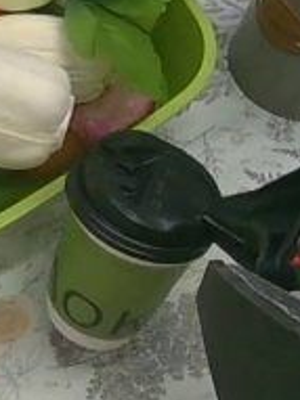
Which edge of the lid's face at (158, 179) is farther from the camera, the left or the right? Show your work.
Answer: Normal (right, down, forward): (0.38, -0.67, -0.63)
Result: the right edge
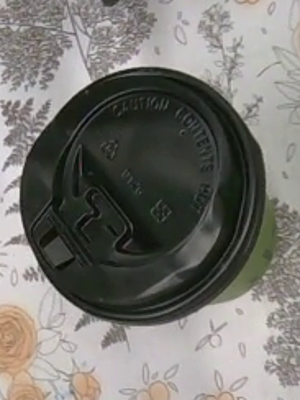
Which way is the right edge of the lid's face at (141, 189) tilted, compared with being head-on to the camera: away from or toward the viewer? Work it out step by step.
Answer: Normal (right, down, forward): (-0.34, -0.29, -0.90)
Result: toward the viewer
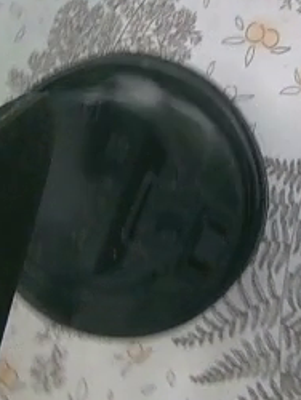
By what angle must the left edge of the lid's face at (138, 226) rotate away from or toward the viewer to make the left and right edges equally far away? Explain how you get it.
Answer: Normal (right, down, forward): (-0.25, 0.20, -0.95)
Result: turn it 16 degrees toward the viewer
